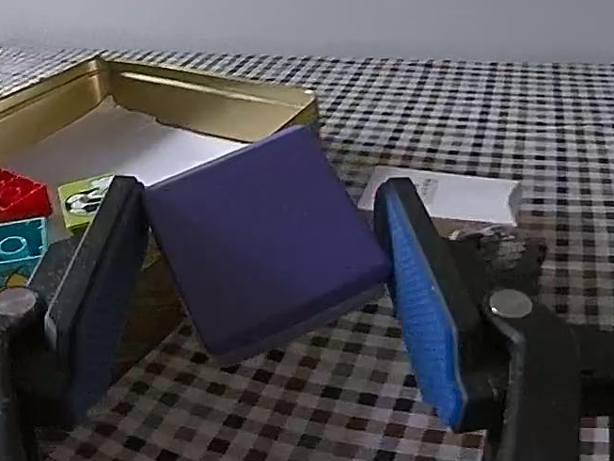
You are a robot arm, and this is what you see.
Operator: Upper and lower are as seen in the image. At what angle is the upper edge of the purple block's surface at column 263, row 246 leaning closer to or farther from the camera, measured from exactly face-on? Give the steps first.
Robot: Normal (right, down, forward): (0.02, -0.31, -0.95)
Result: 16° farther
